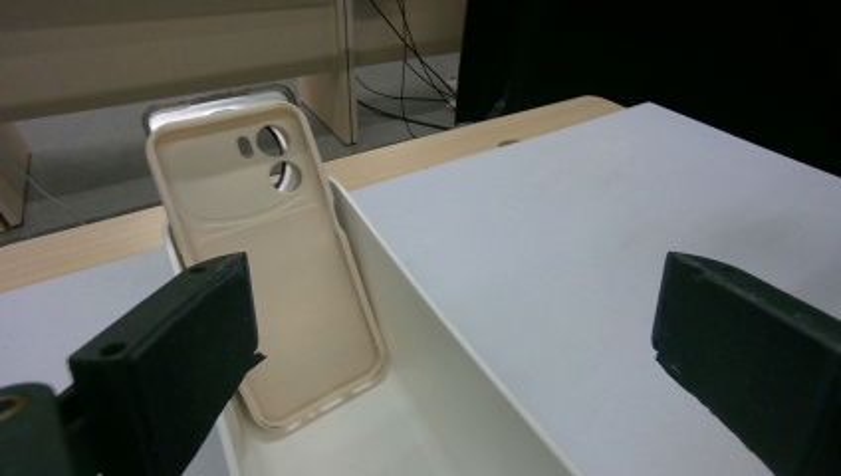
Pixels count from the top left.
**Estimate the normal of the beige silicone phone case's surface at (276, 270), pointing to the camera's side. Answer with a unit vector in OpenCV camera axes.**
x=0.43, y=-0.02, z=-0.90

